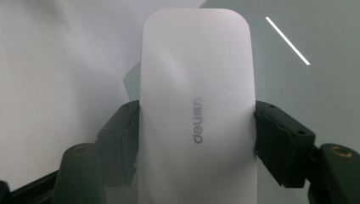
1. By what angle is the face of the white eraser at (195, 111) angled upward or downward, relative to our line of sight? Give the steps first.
Normal (right, down, forward): (-0.02, -0.33, -0.94)
Result: 16° up
